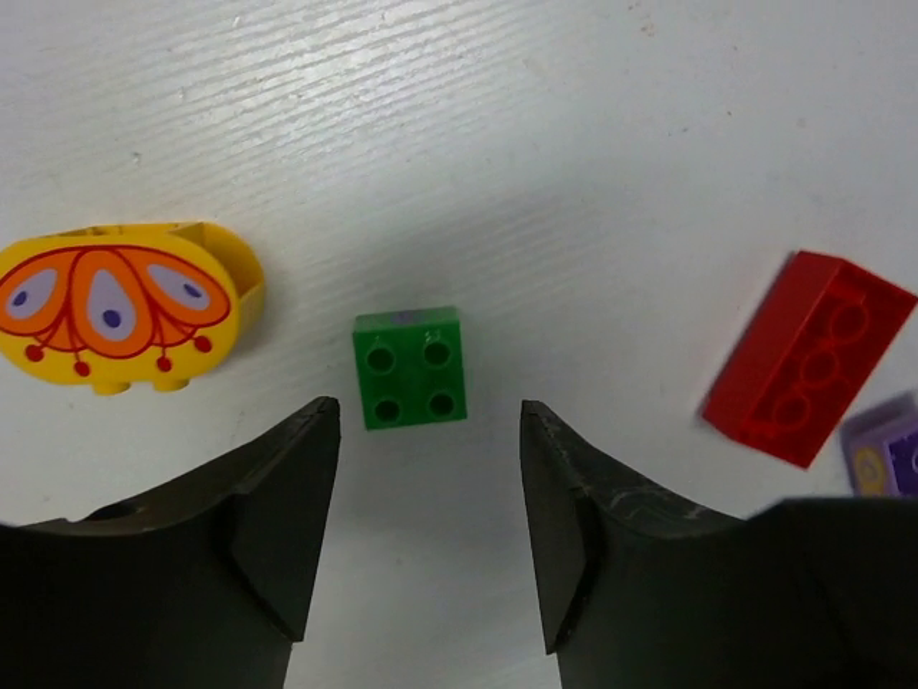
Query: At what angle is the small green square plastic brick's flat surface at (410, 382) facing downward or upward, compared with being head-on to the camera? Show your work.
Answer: Normal (right, down, forward): [0.15, 0.28, -0.95]
Result: 20 degrees downward
